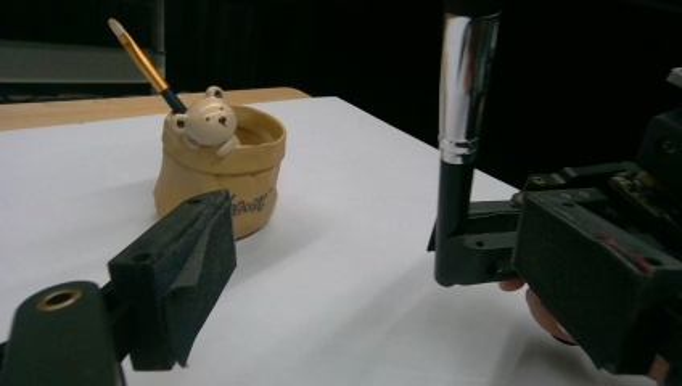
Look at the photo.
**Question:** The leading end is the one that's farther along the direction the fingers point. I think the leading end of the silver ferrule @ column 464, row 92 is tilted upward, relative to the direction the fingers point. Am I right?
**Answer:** no

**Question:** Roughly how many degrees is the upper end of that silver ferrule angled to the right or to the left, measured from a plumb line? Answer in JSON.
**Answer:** {"direction": "left", "degrees": 17}

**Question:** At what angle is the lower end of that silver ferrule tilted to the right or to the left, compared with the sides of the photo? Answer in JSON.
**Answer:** {"direction": "left", "degrees": 6}

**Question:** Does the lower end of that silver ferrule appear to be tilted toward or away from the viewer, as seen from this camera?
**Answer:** away

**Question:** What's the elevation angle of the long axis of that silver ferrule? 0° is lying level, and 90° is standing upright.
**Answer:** 66 degrees

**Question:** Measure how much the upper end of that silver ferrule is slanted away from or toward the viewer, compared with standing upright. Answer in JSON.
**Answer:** {"direction": "toward", "degrees": 18}

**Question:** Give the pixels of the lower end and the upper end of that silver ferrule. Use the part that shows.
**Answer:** column 456, row 162 and column 473, row 13

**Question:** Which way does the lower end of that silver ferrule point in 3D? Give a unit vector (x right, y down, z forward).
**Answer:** [0.12, 0.75, 0.65]

